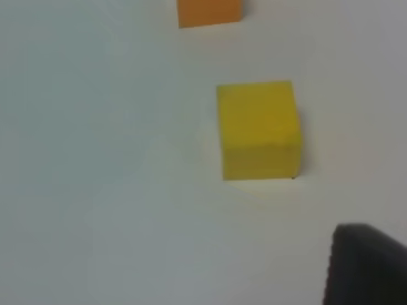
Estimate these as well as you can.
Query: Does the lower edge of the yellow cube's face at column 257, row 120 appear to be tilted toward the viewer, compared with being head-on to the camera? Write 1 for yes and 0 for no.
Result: 1
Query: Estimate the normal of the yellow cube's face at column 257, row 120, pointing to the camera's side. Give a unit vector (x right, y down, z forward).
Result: x=-0.03, y=-0.52, z=-0.85
